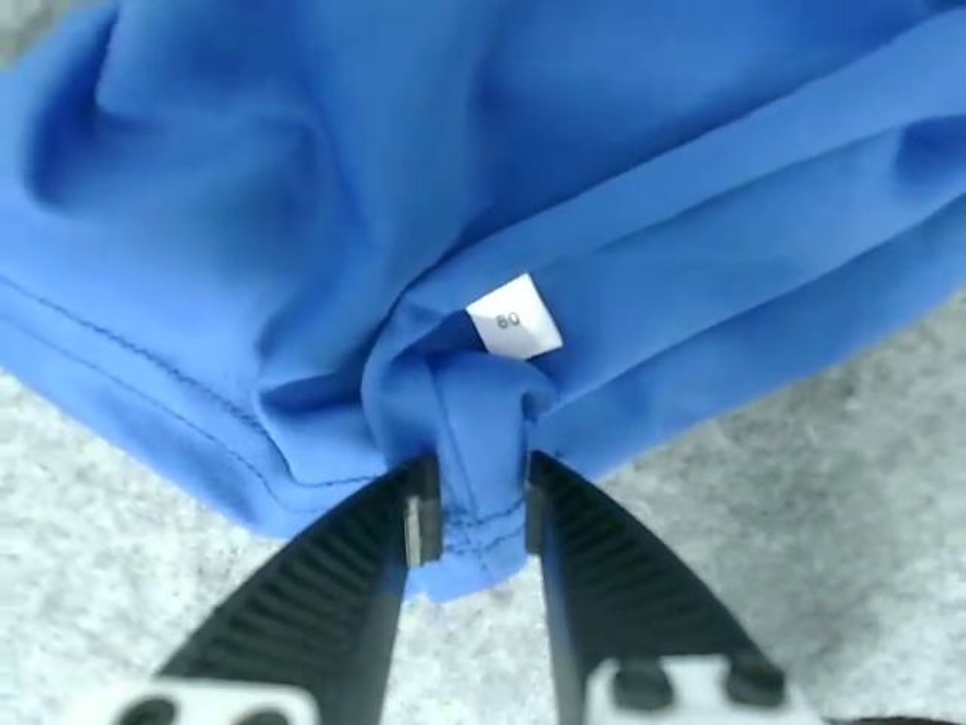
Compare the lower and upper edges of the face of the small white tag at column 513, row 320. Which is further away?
lower
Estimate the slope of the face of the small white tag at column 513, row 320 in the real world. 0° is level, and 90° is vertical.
4°
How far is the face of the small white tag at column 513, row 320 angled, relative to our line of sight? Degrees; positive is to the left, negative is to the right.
-3
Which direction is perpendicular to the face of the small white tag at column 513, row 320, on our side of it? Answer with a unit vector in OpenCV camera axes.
(0.01, 0.42, -0.91)
